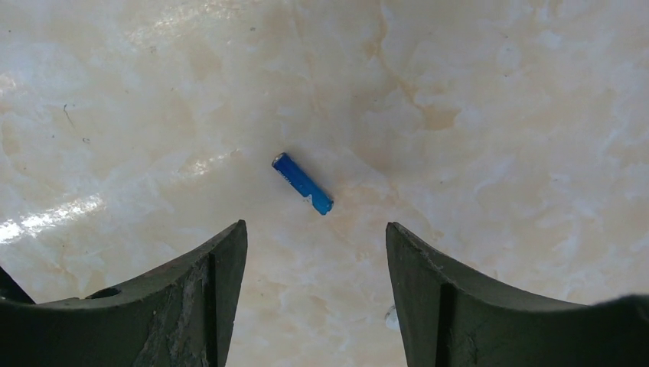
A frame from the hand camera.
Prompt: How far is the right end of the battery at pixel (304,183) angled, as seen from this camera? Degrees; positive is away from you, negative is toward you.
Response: 17

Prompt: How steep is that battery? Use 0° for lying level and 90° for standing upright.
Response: 2°

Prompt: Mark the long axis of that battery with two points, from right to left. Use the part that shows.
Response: (331,209) and (276,157)

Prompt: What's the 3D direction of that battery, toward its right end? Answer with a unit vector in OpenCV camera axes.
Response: x=0.68, y=0.66, z=0.33

